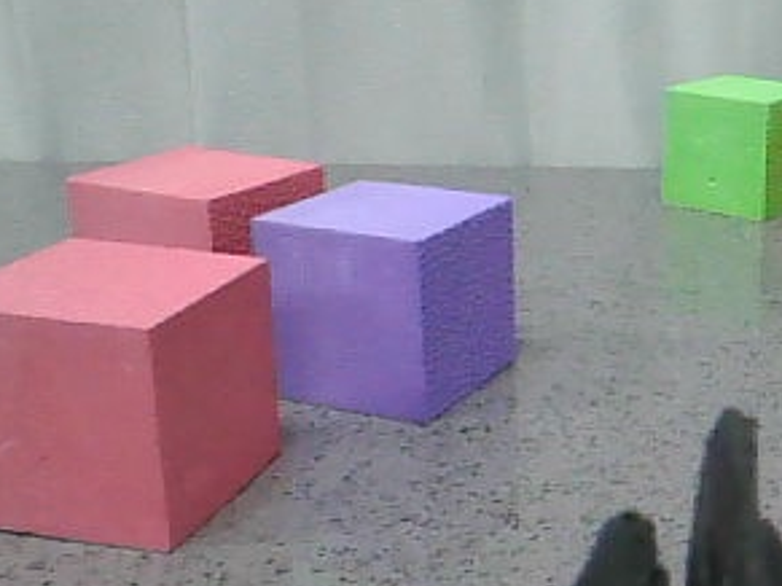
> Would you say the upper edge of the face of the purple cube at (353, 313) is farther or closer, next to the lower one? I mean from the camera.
closer
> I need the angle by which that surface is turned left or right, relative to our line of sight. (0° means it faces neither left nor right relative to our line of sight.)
left by 35°
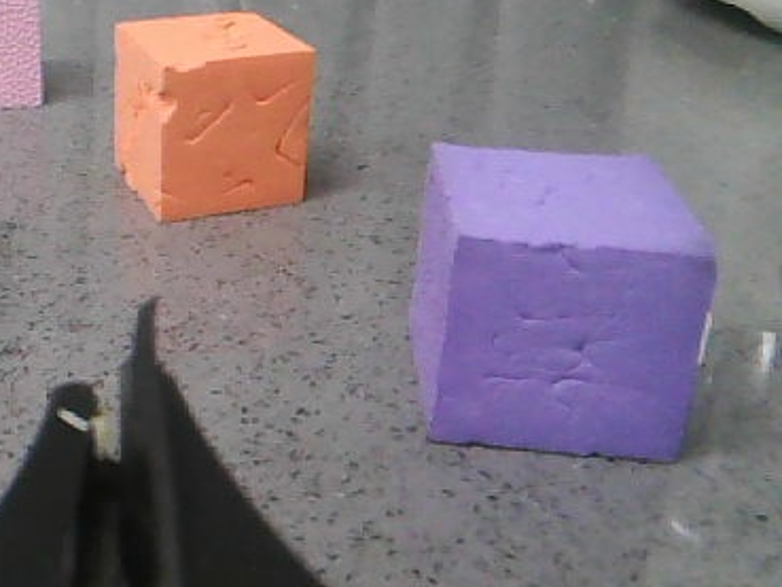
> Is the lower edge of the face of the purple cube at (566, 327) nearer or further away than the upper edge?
further away
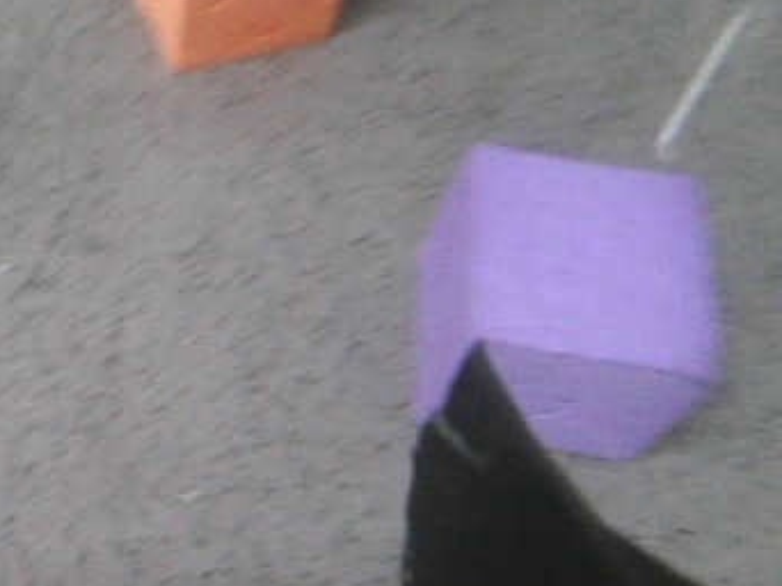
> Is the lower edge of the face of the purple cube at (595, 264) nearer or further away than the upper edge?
nearer
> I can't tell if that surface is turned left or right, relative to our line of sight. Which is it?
right
